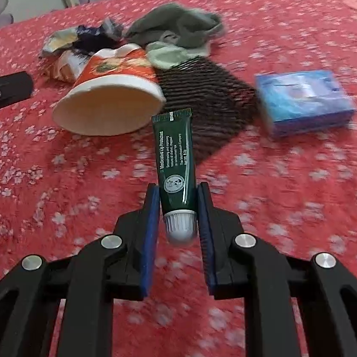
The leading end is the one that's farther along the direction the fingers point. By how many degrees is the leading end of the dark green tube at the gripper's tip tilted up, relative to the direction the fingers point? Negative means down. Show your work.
Ends: upper (171, 109); lower (183, 243)
Axis, lower to upper (right, down, forward): [-0.08, -0.92, 0.37]
Fingers: [0.01, -0.44, 0.90]
Result: 42
